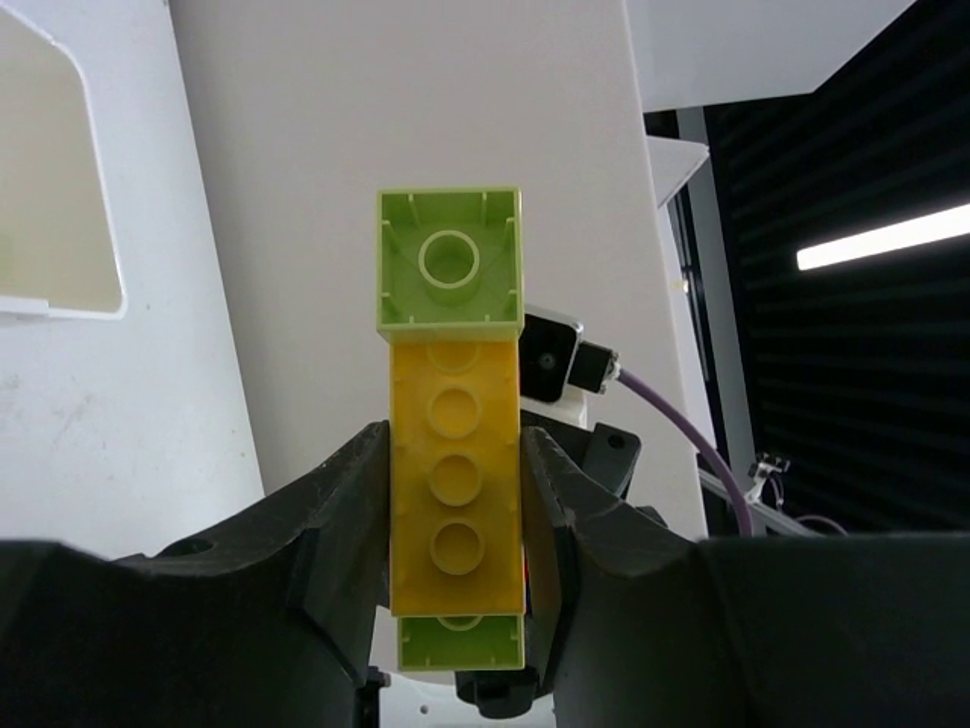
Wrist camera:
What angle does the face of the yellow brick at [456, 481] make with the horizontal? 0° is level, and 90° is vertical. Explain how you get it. Normal (right, down, forward): [0.05, -0.16, -0.99]
Up: [0.99, -0.17, 0.02]
Result: 87 degrees.
